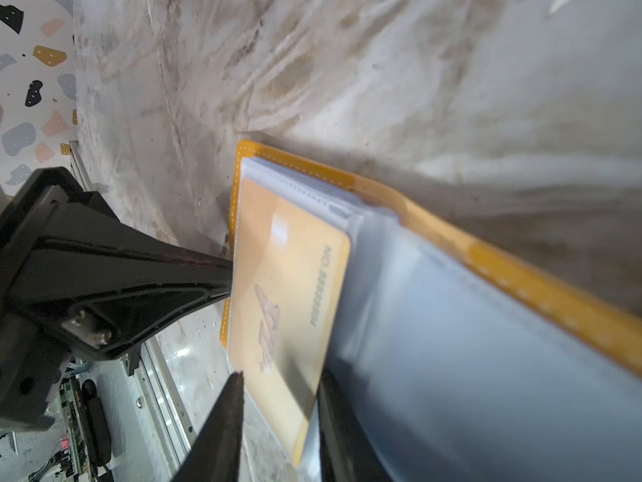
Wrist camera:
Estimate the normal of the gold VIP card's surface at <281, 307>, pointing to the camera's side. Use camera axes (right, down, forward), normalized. x=-0.70, y=0.13, z=-0.70
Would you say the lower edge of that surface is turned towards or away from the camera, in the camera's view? away
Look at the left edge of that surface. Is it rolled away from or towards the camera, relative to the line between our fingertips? away
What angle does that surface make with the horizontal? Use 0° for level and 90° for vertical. 5°
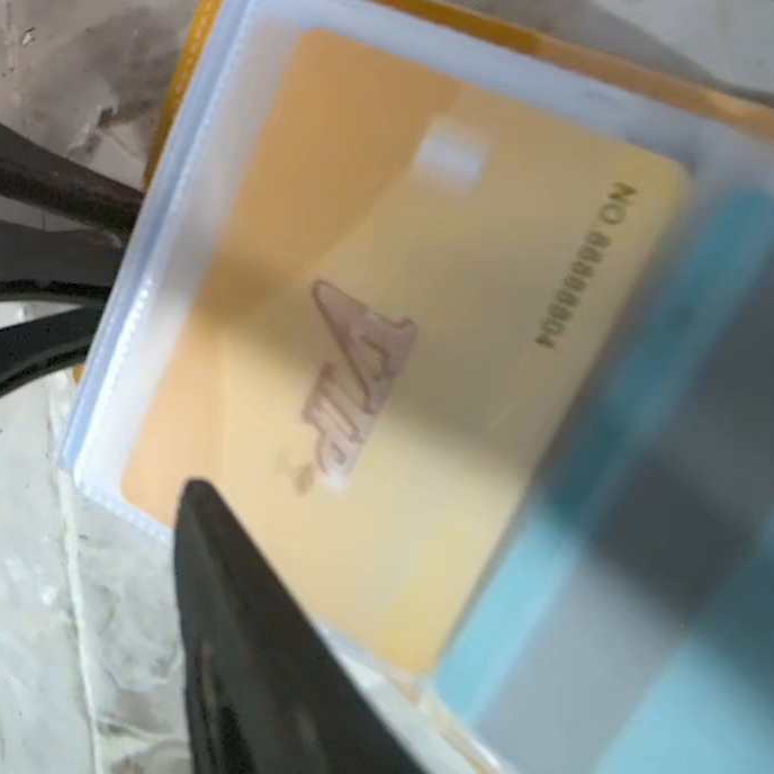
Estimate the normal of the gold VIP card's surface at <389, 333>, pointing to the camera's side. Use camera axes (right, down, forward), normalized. x=0.03, y=0.38, z=-0.92
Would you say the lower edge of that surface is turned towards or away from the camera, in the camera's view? away
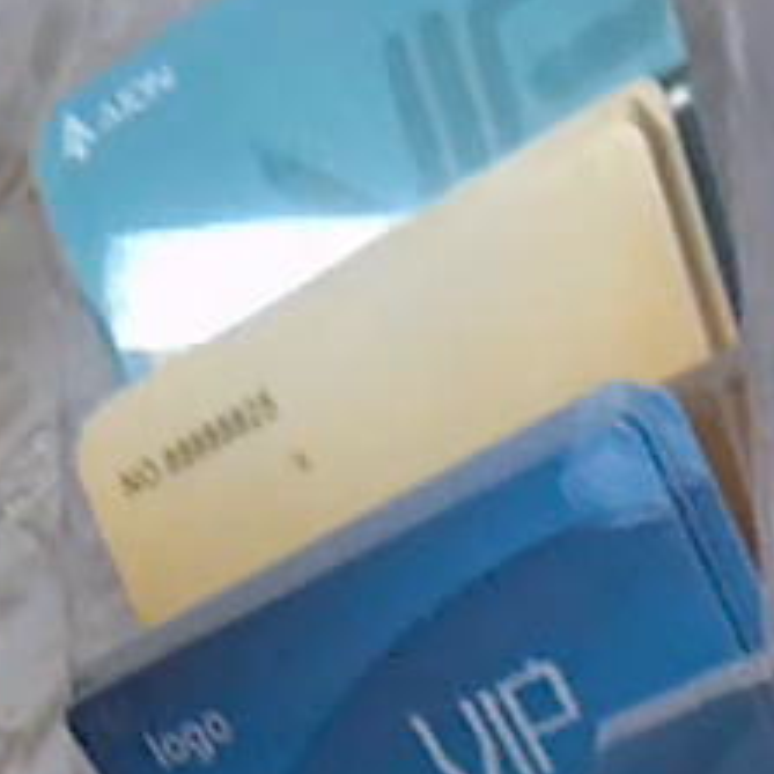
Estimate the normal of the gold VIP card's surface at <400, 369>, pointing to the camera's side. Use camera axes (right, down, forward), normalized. x=-0.56, y=-0.17, z=-0.81
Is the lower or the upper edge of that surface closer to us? lower
